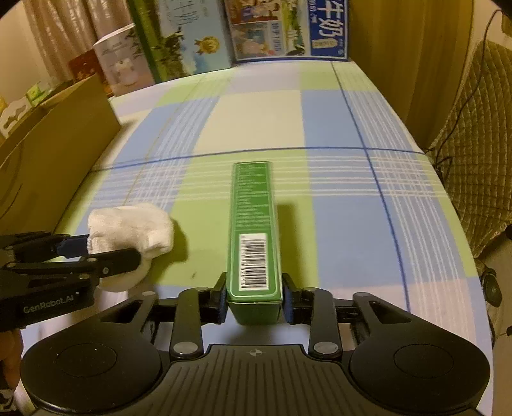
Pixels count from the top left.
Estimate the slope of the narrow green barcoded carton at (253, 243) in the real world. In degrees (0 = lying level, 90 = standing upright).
2 degrees

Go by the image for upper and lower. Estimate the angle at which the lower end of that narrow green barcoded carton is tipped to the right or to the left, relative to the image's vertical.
1 degree to the left

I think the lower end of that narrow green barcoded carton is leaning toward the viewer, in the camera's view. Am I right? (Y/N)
Y

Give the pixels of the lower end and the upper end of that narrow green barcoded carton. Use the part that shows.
(253, 324) and (254, 162)

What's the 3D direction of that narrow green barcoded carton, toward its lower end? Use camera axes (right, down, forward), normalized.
[0.00, 0.77, -0.63]

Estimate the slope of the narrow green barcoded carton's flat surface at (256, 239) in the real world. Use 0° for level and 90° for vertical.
5 degrees

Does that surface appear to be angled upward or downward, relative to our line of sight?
upward

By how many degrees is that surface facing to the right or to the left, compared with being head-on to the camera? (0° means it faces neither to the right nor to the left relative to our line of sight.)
4 degrees to the left

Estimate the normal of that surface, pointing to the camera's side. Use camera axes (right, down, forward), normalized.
[-0.06, -0.64, -0.77]

